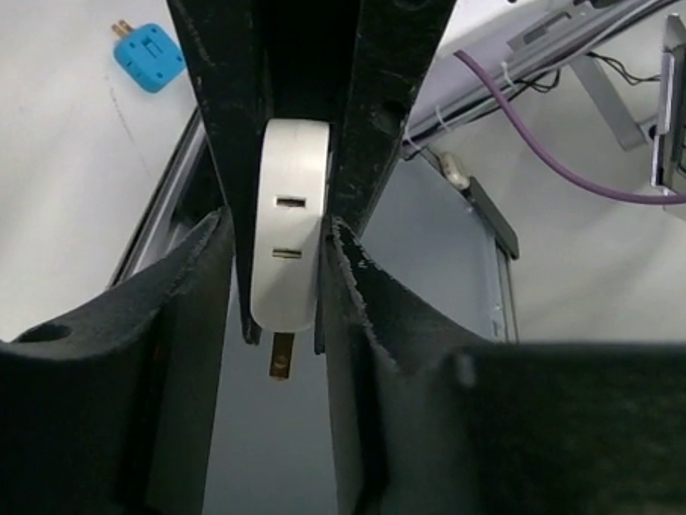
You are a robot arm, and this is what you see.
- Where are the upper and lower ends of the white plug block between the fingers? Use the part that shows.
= 297,119 and 280,332
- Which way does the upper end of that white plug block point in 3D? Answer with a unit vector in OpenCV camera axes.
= (0.09, -0.96, -0.25)
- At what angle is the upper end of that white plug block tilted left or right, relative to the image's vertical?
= 4 degrees right.
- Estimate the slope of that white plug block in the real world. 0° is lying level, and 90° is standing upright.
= 34 degrees.
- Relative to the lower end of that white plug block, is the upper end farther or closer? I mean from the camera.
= Closer.
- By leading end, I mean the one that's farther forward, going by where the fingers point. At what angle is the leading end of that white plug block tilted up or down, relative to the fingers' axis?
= 45 degrees up.
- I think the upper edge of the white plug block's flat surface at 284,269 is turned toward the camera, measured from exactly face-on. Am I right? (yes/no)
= Yes.
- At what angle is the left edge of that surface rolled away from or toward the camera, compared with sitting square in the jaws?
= 2 degrees away from the camera.
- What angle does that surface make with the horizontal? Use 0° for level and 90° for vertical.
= 65 degrees.
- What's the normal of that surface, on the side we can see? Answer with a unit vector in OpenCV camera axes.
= (0.02, 0.32, -0.95)
